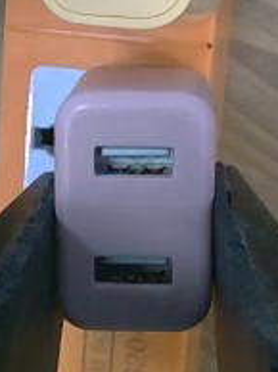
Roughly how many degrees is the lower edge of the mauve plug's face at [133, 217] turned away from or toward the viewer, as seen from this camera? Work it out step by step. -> Normal (right, down, forward): x=-0.05, y=0.26, z=-0.96
Result: 18° away from the viewer
